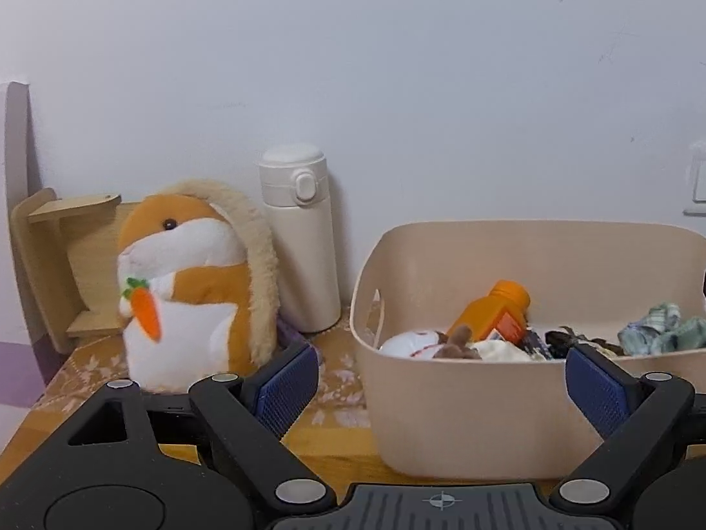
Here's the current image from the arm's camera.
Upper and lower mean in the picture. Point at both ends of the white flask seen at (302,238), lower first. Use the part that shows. (319,331) and (289,144)
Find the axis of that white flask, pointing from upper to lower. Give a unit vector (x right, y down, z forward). [0.11, 0.89, 0.45]
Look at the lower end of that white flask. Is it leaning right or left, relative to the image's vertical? Right
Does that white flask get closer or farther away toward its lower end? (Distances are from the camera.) Farther away
